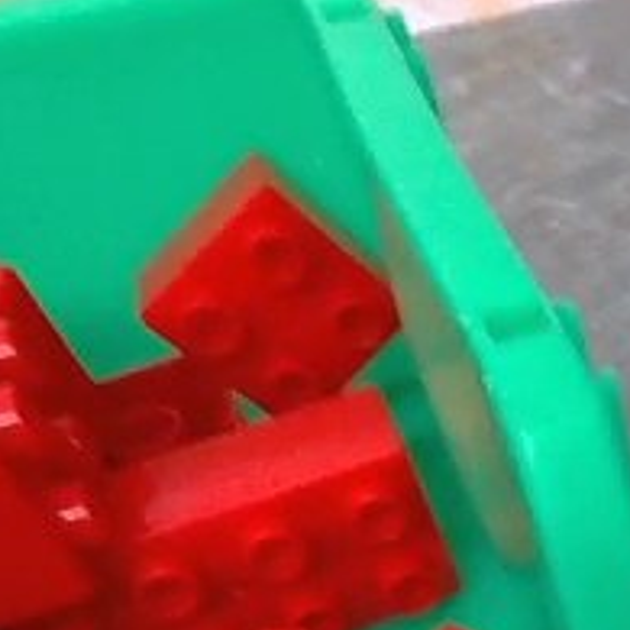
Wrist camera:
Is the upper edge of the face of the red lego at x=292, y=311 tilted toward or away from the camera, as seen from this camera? Toward.
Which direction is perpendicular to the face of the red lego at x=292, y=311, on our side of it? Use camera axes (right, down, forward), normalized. [0.09, 0.30, -0.95]
